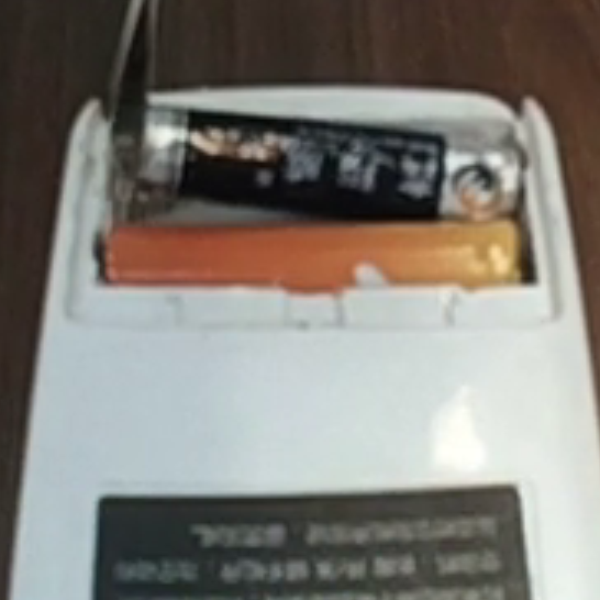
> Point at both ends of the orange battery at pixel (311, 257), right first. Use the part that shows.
(519, 256) and (103, 255)
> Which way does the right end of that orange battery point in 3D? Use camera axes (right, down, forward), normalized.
(1.00, 0.00, 0.03)
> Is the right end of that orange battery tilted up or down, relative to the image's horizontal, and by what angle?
0 deg
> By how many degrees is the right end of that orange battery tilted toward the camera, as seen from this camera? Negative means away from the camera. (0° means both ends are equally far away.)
-2
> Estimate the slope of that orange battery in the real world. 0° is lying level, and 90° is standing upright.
14 deg
